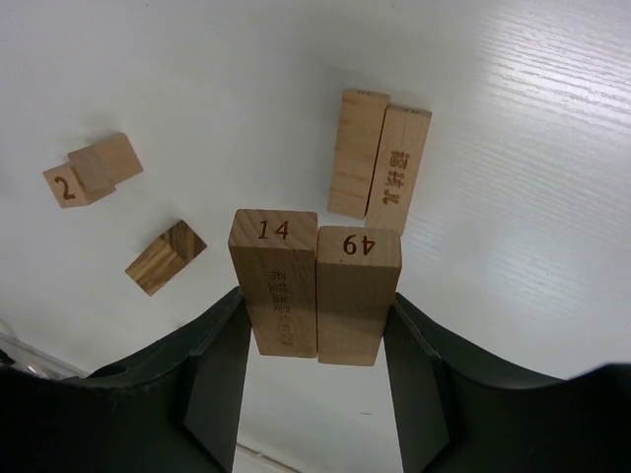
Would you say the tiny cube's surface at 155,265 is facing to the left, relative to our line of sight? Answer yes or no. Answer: yes
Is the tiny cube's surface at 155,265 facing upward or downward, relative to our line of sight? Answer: down
